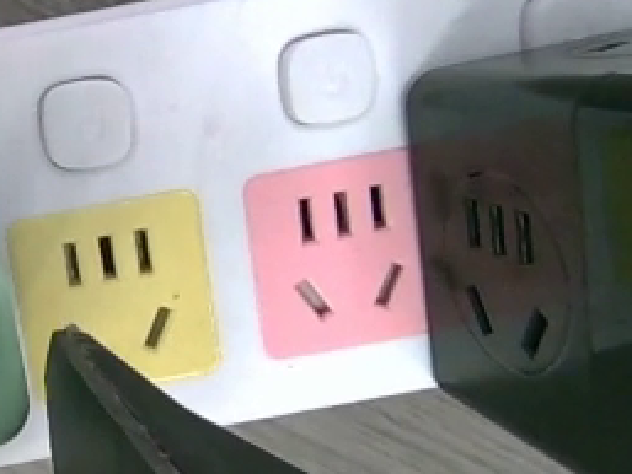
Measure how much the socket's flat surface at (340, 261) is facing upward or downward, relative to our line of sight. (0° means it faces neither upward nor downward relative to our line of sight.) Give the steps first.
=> Normal (right, down, forward): [0.39, 0.15, -0.91]
Result: Down by 11°.
